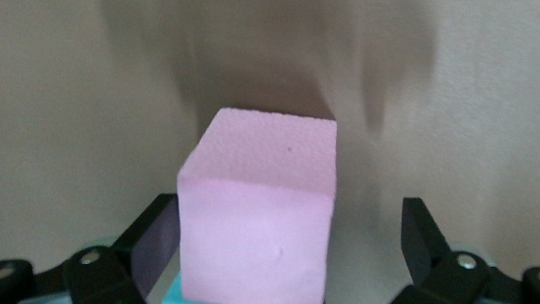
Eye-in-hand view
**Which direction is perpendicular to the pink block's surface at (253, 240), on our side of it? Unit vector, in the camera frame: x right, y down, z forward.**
(-0.20, 0.48, -0.85)

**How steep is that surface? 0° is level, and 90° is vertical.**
2°

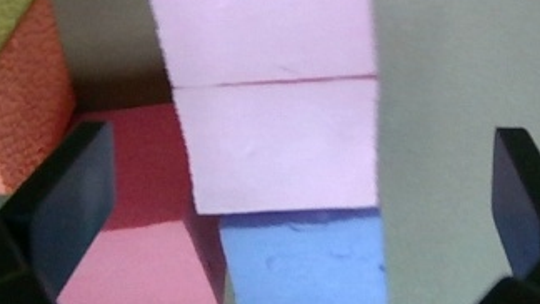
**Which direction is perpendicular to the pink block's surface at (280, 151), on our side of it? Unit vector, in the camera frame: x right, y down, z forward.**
(-0.05, 0.75, -0.66)

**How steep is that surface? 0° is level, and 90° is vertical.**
1°

